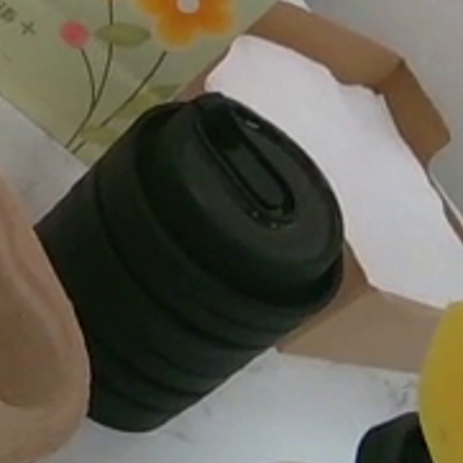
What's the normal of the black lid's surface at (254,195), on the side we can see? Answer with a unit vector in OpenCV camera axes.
[0.62, -0.51, -0.60]

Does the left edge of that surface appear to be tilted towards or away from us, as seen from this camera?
Towards us.

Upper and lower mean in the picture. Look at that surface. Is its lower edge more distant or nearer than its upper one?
Nearer.

